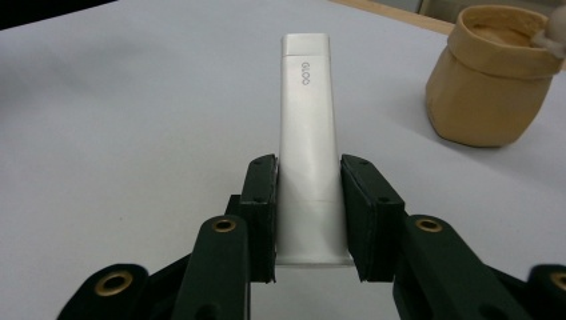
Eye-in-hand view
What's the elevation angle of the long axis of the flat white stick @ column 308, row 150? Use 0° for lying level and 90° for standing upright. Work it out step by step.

Ends: lower column 310, row 264; upper column 305, row 32
Axis, upper to lower (right, down, forward): [-0.01, 0.93, -0.38]
Up: [-0.02, -0.68, -0.73]
Result: 21 degrees

